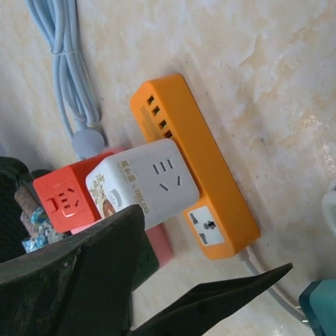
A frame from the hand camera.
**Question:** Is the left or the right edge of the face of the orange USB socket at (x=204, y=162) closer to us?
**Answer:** left

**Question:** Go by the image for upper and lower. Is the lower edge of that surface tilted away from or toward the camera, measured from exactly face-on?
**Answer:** toward

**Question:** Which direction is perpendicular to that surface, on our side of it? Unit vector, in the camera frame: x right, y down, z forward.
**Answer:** (0.37, -0.25, -0.90)

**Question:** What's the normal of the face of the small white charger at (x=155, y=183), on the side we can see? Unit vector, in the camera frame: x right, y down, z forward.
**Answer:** (0.45, -0.30, -0.84)

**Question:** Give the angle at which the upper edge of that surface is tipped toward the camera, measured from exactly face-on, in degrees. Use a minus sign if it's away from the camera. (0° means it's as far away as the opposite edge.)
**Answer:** -17

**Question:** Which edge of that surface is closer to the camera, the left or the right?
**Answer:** left

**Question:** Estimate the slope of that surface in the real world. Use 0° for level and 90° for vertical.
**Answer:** 88 deg

